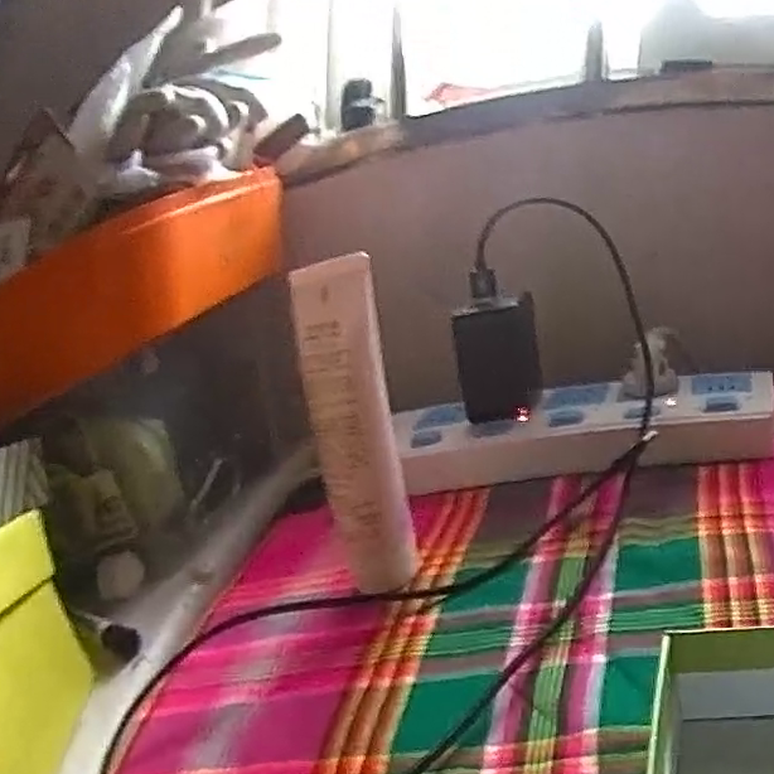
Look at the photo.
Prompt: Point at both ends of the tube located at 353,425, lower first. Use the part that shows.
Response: 390,591 and 331,258

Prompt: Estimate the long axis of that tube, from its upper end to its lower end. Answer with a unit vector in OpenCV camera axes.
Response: x=0.21, y=0.97, z=0.16

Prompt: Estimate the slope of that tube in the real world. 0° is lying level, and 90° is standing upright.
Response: 84 degrees

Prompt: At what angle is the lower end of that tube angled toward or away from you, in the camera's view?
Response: 11 degrees away from me

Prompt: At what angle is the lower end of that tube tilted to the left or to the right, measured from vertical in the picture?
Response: 10 degrees to the right

